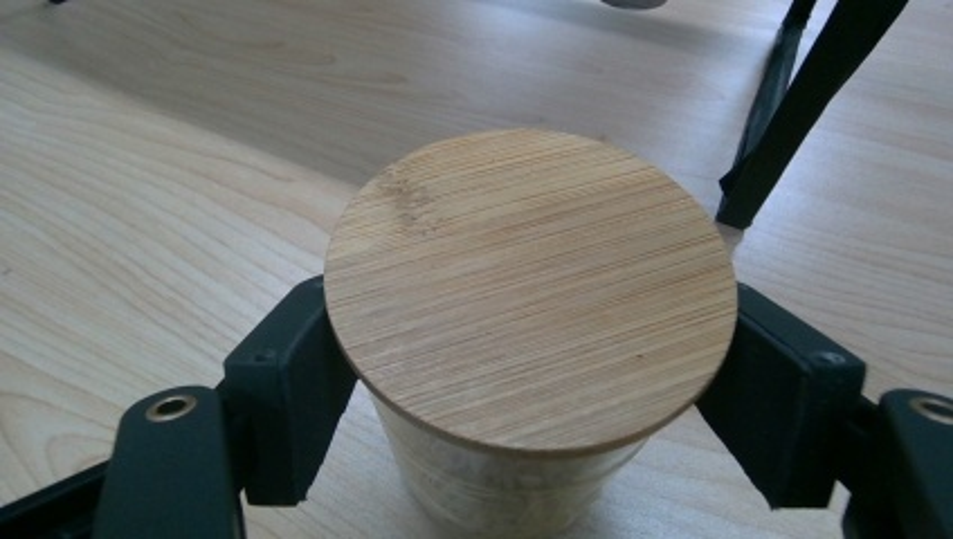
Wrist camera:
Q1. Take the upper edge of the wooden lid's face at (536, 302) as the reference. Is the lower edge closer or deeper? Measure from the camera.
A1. Closer.

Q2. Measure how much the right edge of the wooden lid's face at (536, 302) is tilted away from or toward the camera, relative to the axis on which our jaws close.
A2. Away from the camera by 1 degree.

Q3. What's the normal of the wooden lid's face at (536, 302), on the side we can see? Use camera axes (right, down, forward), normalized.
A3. x=0.02, y=-0.58, z=-0.81

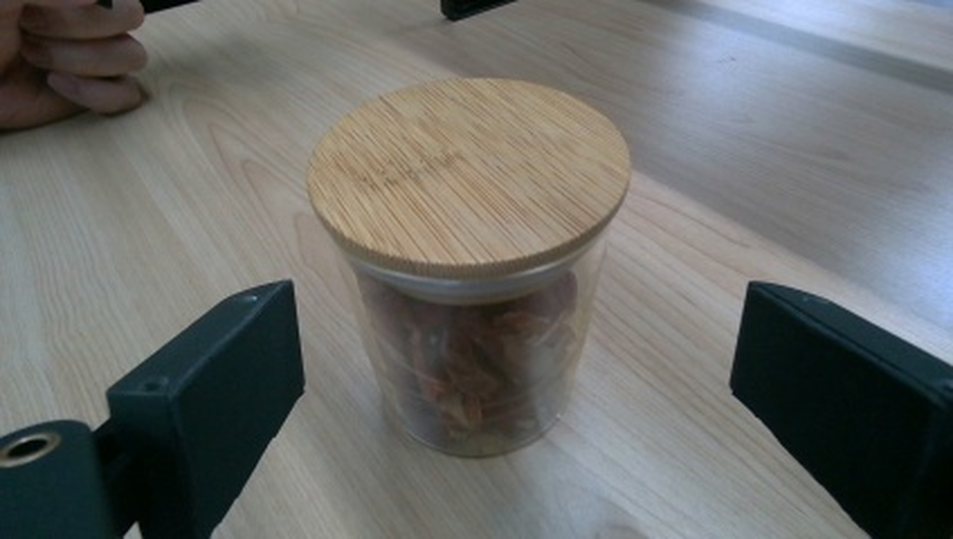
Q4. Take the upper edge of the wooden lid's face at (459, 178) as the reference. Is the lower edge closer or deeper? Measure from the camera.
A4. Closer.

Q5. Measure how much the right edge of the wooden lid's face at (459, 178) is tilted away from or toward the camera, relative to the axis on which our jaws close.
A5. Toward the camera by 3 degrees.

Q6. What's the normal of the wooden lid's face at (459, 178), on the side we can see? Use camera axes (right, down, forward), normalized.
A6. x=-0.04, y=-0.68, z=-0.73

